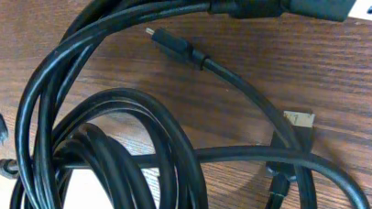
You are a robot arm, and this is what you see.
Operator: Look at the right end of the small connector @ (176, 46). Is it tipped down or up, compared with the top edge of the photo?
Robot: Down.
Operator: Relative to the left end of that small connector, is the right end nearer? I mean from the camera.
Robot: Yes.
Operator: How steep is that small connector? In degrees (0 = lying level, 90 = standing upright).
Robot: 4°.
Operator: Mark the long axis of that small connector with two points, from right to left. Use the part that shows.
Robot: (205, 63) and (146, 29)
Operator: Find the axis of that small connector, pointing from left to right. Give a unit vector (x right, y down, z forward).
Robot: [0.78, 0.51, -0.37]
